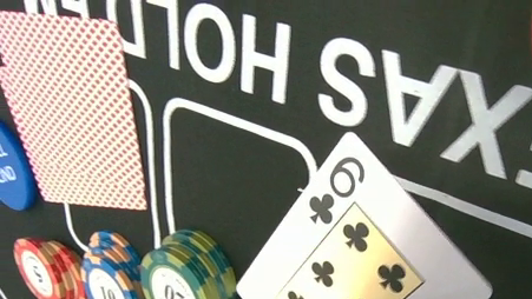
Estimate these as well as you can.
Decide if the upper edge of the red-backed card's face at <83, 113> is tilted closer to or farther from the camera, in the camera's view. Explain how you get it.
Normal (right, down, forward): x=-0.68, y=0.16, z=-0.72
Result: Closer to the camera.
